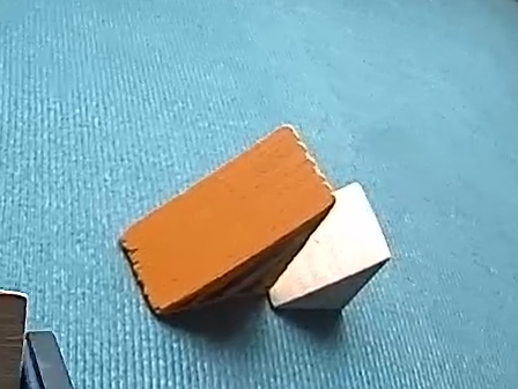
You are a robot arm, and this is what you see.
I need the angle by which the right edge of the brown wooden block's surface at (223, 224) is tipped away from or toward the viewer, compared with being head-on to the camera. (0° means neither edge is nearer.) 18 degrees toward.
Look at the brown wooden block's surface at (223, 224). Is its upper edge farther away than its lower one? Yes.
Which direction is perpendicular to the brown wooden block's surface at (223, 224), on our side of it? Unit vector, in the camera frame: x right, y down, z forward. x=-0.25, y=-0.40, z=-0.88
